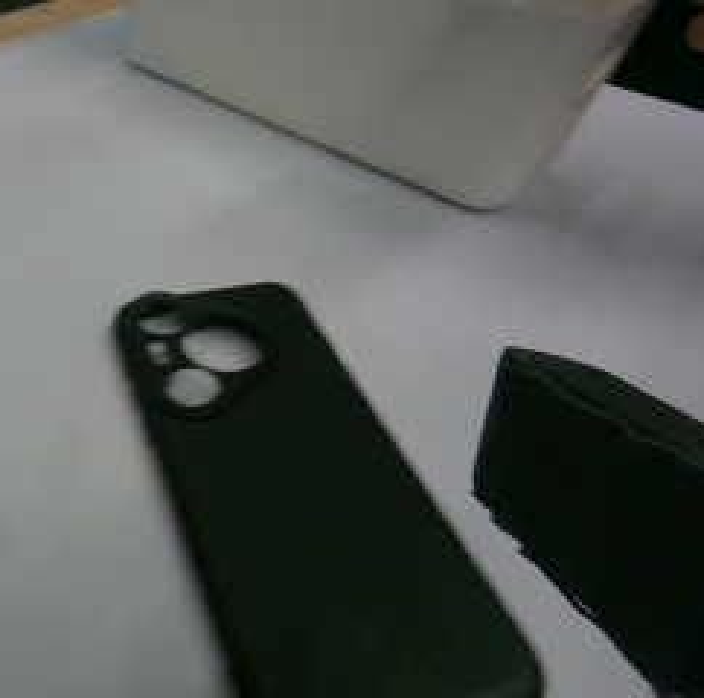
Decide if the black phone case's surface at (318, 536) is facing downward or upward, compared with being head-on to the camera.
Upward.
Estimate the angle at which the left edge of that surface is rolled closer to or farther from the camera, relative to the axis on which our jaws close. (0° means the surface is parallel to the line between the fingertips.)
2 degrees closer to the camera.
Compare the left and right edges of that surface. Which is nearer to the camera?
The left edge.
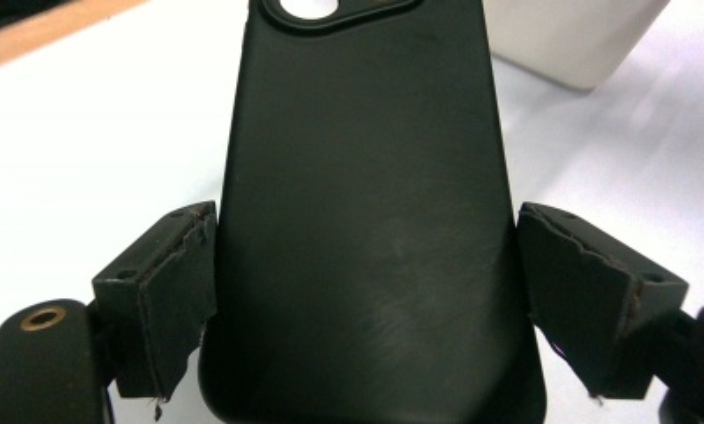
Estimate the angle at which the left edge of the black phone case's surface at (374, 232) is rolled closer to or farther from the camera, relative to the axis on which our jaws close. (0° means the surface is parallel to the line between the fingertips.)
4 degrees farther from the camera.
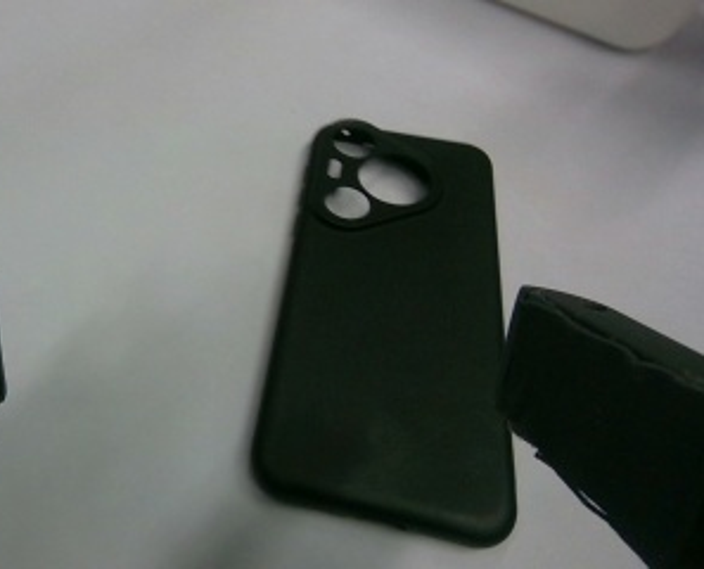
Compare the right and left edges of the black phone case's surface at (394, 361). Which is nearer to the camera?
The left edge.
